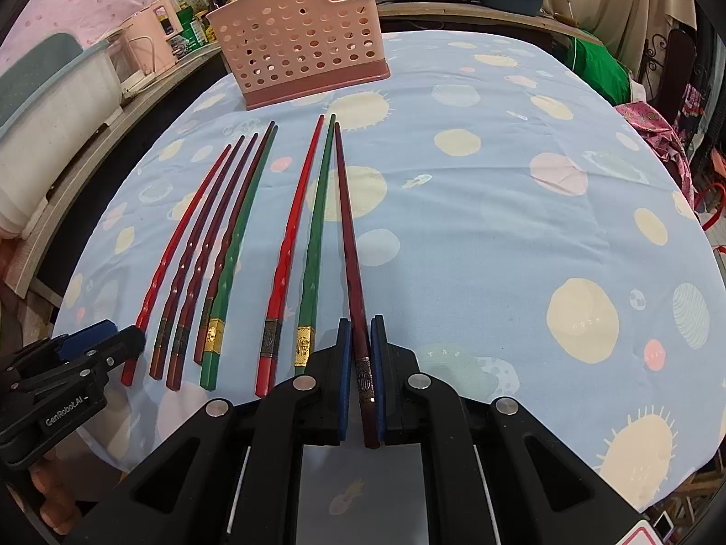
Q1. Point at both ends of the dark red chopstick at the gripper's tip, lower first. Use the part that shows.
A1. column 374, row 448 and column 336, row 122

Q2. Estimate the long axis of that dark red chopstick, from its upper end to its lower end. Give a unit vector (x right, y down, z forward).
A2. (0.11, 0.84, -0.53)

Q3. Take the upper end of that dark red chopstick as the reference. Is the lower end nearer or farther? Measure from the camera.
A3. Nearer

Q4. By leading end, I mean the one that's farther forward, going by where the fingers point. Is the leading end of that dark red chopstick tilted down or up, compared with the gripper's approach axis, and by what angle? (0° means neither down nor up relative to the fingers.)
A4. 40 degrees up

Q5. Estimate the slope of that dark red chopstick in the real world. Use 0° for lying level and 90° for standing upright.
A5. 1 degree

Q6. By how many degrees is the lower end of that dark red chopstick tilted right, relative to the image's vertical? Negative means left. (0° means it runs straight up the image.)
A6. 7

